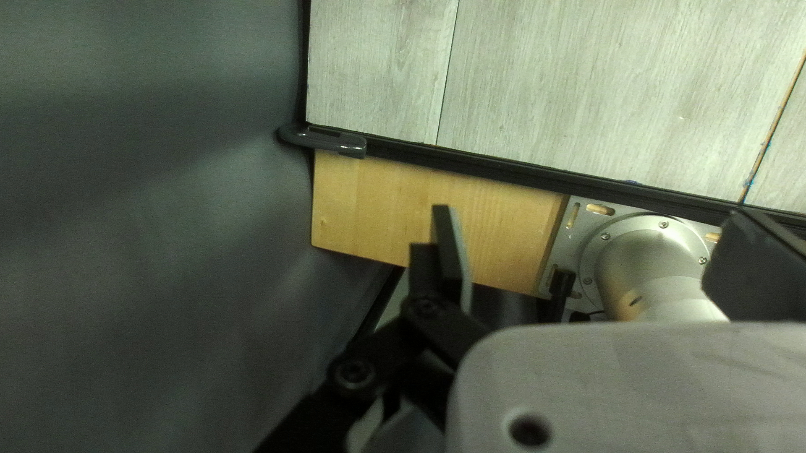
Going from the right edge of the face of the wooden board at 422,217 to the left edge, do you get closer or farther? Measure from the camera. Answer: Farther.
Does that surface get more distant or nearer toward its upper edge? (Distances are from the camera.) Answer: Nearer.
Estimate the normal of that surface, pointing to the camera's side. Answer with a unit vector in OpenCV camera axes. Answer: x=-0.26, y=0.36, z=-0.89
